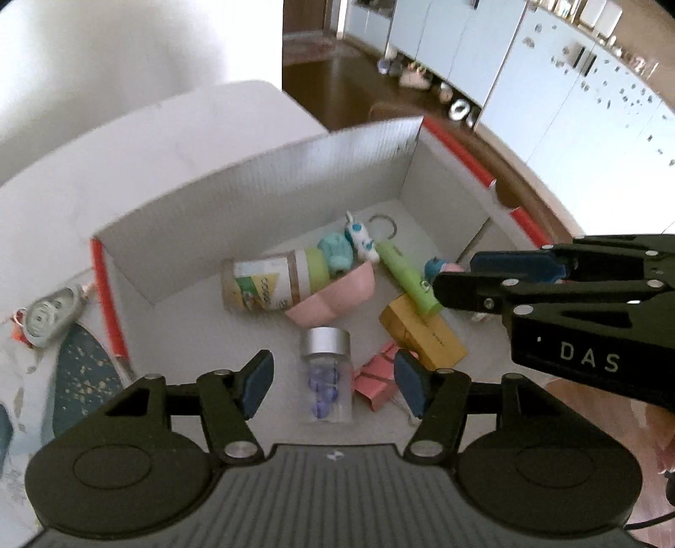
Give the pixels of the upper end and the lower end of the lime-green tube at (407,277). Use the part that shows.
(380,240) and (433,315)
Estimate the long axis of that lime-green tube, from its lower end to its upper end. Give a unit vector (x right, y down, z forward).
[-0.38, -0.69, 0.61]
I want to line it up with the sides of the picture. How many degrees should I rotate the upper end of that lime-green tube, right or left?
Turn it right by 36°
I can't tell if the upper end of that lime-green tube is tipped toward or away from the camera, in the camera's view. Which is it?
Away
